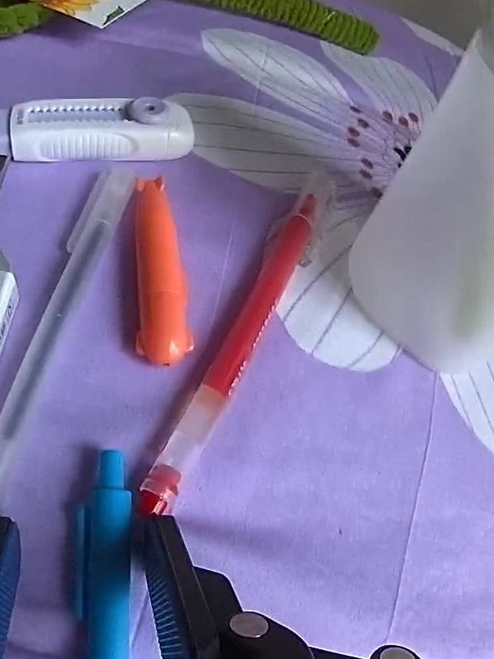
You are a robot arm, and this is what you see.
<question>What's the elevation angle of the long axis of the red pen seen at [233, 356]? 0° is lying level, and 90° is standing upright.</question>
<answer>3 degrees</answer>
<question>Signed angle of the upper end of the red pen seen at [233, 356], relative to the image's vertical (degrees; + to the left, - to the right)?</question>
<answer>-28</answer>
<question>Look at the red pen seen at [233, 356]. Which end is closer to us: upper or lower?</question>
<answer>the lower end</answer>
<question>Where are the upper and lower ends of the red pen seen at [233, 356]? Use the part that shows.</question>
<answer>[313, 194] and [143, 515]</answer>
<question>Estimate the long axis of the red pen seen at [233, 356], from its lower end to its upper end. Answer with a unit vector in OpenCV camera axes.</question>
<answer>[0.41, -0.77, 0.49]</answer>
